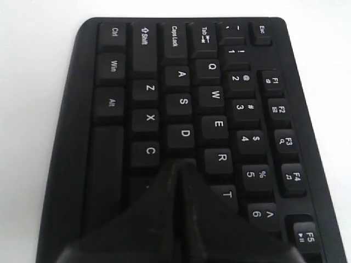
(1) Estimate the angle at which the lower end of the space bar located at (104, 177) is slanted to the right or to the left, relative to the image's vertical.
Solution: 5 degrees to the left
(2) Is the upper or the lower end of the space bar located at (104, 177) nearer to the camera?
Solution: the lower end
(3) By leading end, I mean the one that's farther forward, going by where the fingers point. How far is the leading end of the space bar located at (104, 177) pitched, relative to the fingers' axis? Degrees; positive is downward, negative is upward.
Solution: -47
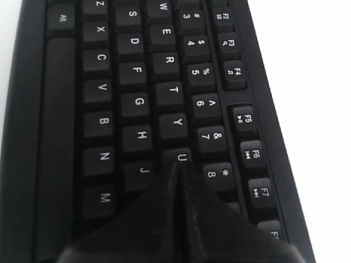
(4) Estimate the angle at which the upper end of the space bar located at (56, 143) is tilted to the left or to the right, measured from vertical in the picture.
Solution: 2 degrees to the right
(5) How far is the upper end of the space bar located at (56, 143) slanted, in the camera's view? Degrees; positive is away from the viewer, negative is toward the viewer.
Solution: 19
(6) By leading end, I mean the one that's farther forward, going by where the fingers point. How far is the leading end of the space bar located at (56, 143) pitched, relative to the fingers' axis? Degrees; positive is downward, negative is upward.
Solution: -49
